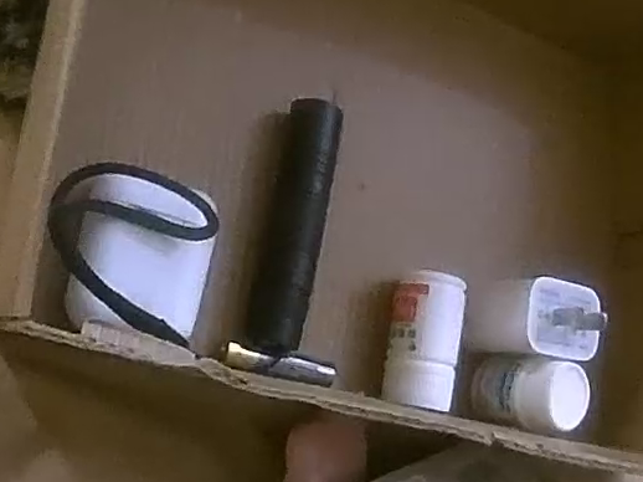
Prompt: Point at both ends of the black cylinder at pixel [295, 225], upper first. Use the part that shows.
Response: [315, 97] and [268, 352]

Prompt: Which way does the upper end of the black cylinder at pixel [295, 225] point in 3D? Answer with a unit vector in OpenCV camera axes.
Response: (0.19, -0.96, 0.23)

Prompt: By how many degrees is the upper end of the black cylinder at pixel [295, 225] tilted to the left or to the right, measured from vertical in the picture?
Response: 10 deg right

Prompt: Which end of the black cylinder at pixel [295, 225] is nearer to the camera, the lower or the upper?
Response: Lower

